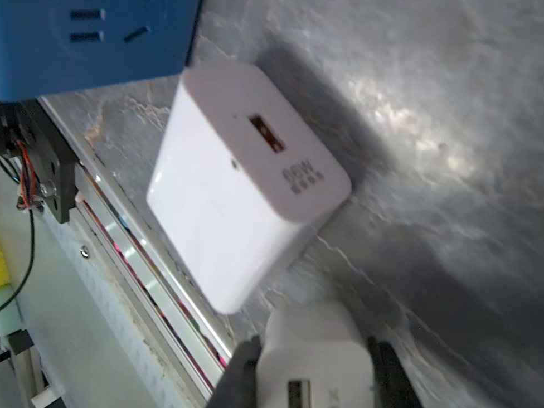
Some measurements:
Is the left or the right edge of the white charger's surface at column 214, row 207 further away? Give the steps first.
Normal (right, down, forward): x=-0.67, y=0.36, z=-0.65
Result: the left edge

